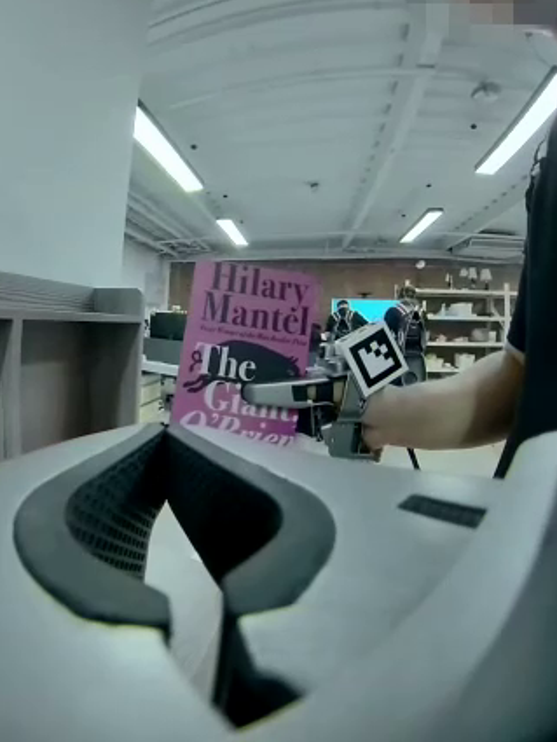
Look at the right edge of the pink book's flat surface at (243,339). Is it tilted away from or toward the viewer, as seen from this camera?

away

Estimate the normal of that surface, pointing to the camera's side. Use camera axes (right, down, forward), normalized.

[0.33, 0.12, -0.94]

